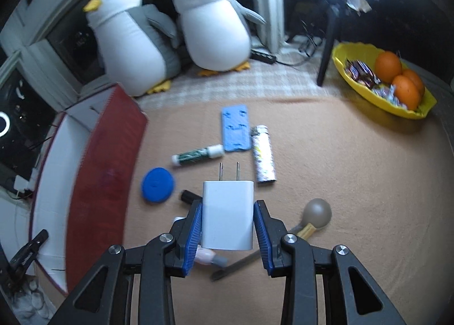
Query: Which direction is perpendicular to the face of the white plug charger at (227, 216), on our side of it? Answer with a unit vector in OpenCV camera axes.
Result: x=-0.11, y=-0.29, z=-0.95
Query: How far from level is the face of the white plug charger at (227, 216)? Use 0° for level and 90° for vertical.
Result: 9°
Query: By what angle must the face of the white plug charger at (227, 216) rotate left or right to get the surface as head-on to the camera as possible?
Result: Turn it right by 6°
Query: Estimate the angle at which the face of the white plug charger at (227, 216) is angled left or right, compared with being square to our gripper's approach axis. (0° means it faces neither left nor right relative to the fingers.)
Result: Left by 7°
